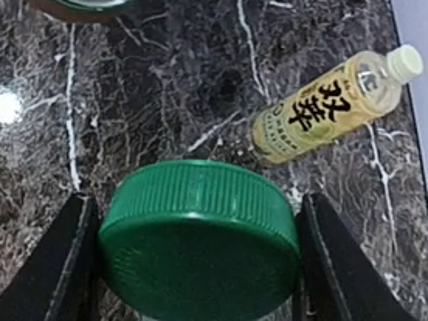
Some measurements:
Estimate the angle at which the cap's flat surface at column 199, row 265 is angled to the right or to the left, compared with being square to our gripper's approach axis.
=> 3 degrees to the left.
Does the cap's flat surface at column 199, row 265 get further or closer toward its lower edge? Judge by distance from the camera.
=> Further.
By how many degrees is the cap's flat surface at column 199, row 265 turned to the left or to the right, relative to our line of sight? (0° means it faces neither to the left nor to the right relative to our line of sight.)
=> 5 degrees to the left.
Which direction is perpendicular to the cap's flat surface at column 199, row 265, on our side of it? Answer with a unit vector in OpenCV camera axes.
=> (-0.02, 0.66, -0.75)
